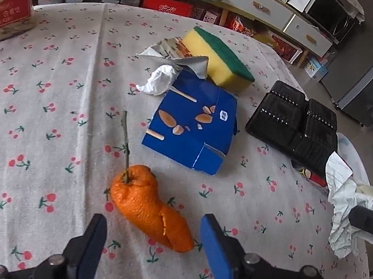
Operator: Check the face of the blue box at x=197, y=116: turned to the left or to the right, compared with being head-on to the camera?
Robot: Right.
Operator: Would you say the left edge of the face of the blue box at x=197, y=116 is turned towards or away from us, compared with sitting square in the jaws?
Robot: Towards.
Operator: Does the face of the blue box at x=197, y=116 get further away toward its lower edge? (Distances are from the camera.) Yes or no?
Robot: No.
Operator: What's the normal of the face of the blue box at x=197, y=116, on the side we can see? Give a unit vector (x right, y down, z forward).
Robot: [0.38, -0.56, -0.73]
